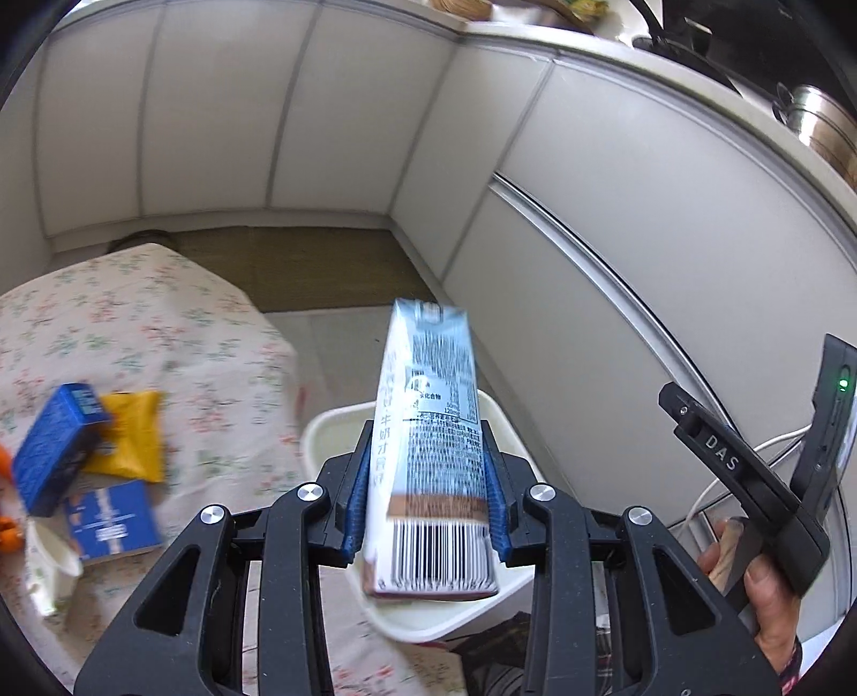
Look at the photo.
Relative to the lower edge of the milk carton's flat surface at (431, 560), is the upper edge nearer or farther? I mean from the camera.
Farther
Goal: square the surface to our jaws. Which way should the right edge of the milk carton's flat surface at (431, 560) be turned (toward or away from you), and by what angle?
Turn it toward me by 7°
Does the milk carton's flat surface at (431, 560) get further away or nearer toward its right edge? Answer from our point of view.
Further away
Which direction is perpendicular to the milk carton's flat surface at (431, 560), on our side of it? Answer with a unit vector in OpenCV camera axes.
x=0.13, y=-0.79, z=-0.60
